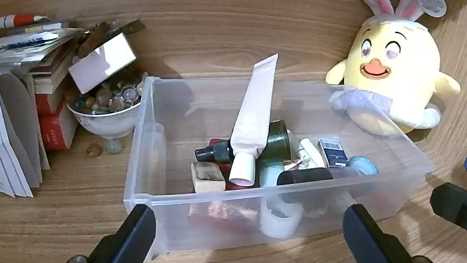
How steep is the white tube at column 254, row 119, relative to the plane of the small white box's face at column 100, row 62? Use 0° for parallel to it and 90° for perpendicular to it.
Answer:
39°
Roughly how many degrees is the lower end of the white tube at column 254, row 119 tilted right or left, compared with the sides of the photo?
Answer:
12° left
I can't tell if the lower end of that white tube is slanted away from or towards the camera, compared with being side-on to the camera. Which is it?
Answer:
towards the camera
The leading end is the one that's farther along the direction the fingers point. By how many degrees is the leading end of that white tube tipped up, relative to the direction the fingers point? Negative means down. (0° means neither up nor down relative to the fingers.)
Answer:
45
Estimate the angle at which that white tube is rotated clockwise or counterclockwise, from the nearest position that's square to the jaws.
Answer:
15° clockwise
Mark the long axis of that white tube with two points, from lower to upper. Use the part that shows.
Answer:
column 239, row 185 and column 268, row 52
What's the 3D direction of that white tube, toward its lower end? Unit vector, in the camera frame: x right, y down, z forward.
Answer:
[-0.21, 0.85, -0.49]
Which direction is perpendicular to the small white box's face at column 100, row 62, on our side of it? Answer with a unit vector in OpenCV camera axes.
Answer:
[0.33, 0.31, -0.89]
